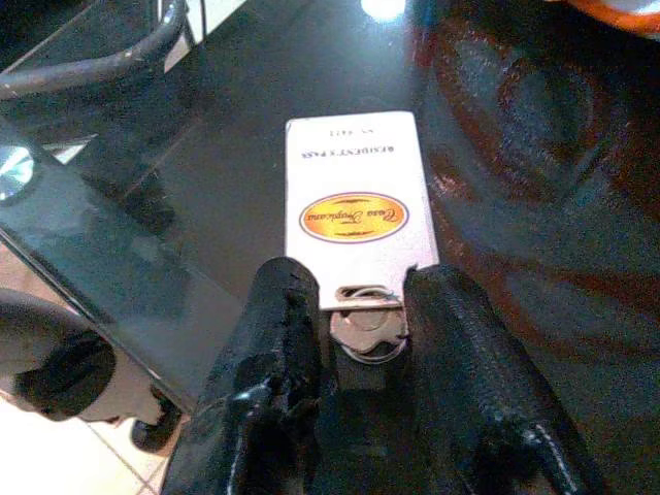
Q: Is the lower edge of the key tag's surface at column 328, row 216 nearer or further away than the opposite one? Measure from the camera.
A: Nearer.
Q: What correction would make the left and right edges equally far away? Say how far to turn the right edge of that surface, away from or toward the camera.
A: Turn it 3 deg away from the camera.
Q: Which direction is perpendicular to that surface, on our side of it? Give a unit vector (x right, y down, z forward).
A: x=-0.04, y=-0.50, z=-0.86
